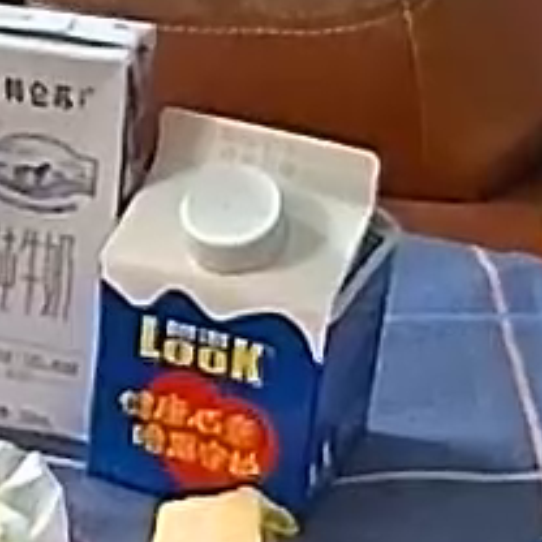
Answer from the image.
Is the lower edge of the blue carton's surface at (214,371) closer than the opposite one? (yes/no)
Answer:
no
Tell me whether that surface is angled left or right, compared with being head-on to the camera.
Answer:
left
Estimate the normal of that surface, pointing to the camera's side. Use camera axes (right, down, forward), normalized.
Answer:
x=-0.31, y=0.36, z=-0.88
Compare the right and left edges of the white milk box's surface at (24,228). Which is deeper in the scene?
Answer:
left
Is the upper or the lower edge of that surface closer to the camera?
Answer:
upper
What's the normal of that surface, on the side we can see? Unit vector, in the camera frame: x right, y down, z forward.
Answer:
x=-0.15, y=0.39, z=-0.91
